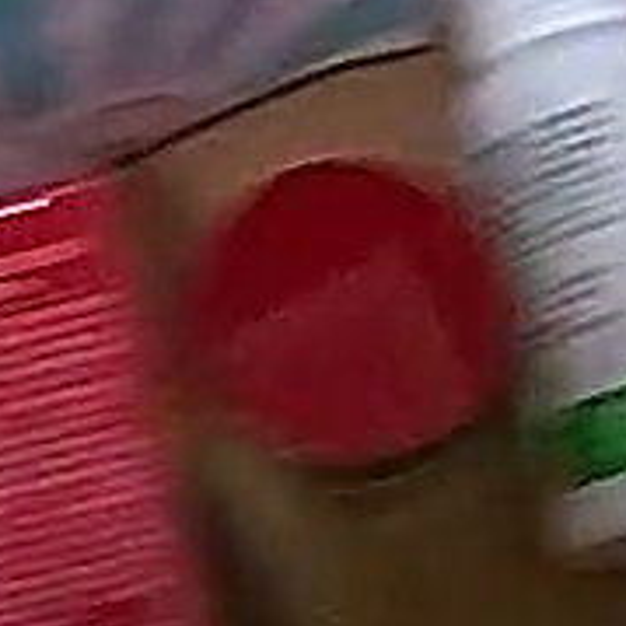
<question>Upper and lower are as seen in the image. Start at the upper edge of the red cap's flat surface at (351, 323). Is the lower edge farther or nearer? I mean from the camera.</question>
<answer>nearer</answer>
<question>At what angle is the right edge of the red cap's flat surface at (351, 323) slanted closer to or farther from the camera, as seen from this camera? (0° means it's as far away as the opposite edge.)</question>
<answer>8 degrees farther</answer>
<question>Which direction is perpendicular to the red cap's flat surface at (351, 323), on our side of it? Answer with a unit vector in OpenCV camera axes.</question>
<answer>[0.11, -0.32, -0.94]</answer>
